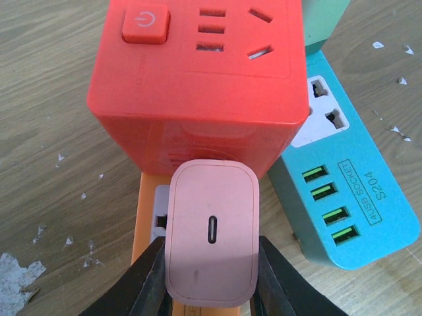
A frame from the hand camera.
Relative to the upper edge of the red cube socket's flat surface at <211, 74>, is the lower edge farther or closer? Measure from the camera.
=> Closer.
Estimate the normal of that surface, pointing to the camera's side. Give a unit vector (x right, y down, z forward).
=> [0.01, -0.28, -0.96]
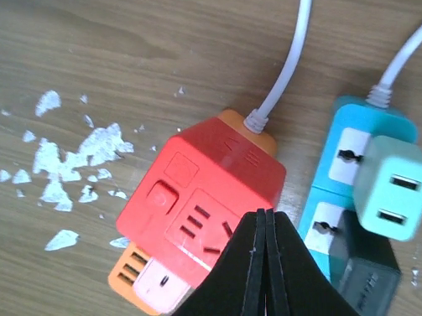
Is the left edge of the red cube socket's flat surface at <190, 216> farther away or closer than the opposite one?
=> Farther away.
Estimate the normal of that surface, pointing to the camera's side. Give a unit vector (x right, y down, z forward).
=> [-0.30, 0.24, -0.92]
